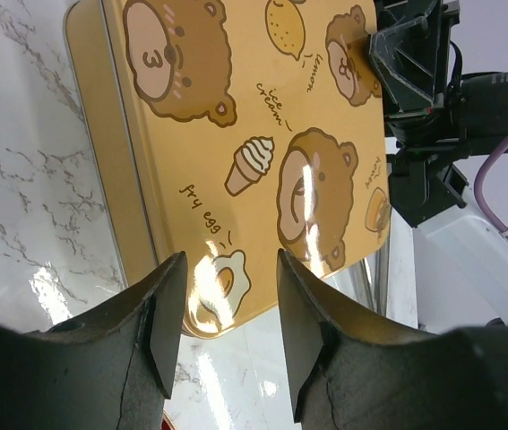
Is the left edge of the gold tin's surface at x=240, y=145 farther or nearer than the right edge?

Nearer.

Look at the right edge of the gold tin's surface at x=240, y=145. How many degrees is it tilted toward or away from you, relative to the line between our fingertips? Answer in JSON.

{"direction": "away", "degrees": 37}

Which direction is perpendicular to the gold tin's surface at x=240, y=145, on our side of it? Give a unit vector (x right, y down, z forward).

[0.64, 0.08, -0.76]

